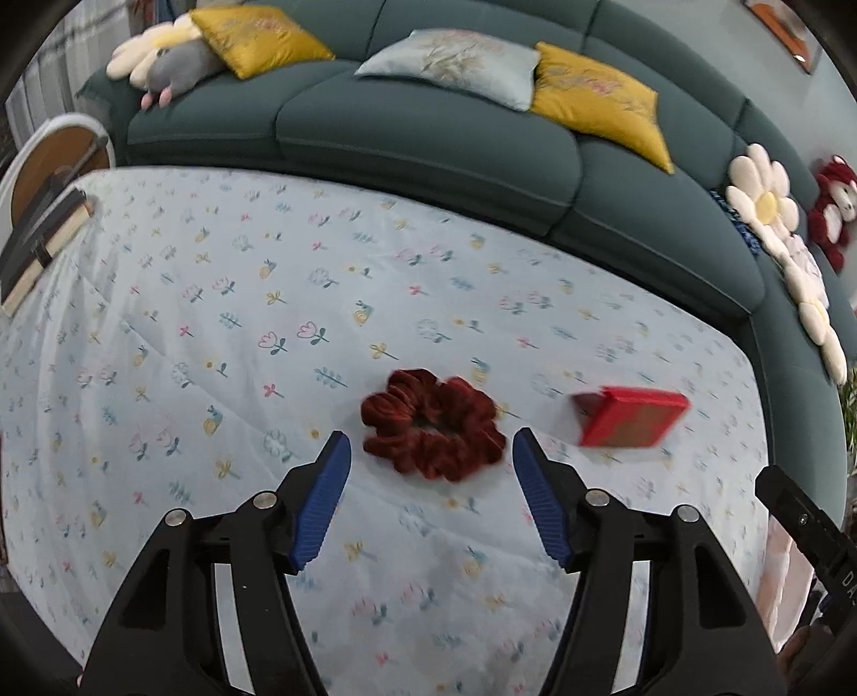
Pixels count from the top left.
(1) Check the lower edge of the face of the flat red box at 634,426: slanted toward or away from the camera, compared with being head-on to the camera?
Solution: away
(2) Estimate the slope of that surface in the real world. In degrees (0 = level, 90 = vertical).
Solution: 66 degrees
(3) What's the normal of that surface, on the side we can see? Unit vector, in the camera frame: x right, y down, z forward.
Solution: [-0.02, 0.60, -0.80]
